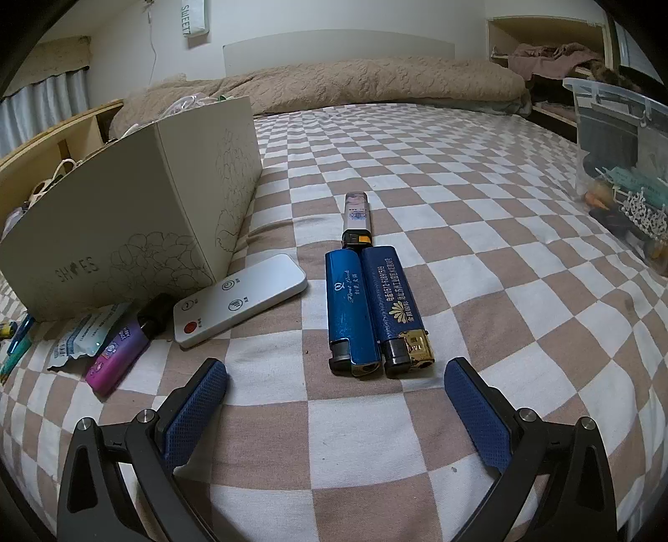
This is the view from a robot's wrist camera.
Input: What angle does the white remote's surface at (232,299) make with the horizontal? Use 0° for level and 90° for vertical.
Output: 2°
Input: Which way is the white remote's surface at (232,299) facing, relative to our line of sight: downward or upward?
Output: upward
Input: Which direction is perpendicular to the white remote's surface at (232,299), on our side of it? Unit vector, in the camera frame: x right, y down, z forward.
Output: (-0.11, -0.77, -0.63)
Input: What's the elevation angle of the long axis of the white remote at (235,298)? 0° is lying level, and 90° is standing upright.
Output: 1°
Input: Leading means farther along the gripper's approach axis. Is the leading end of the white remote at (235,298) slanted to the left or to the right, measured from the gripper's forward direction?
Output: to the right
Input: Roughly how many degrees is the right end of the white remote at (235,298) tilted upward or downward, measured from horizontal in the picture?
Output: 27° upward
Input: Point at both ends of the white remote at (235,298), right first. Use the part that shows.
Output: (301,266) and (171,331)
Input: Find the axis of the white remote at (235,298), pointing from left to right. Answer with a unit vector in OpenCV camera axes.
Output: (0.84, -0.41, 0.35)
